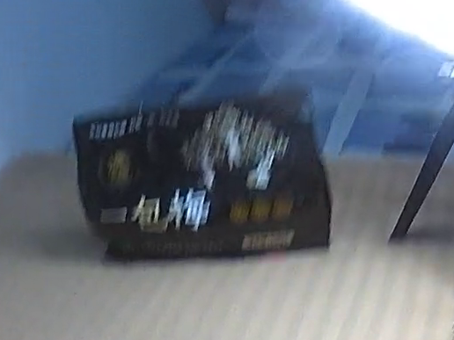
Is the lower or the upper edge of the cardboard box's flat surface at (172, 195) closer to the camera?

upper

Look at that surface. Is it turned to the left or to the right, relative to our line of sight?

left

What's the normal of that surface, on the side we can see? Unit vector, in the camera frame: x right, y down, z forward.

(-0.24, 0.16, -0.96)

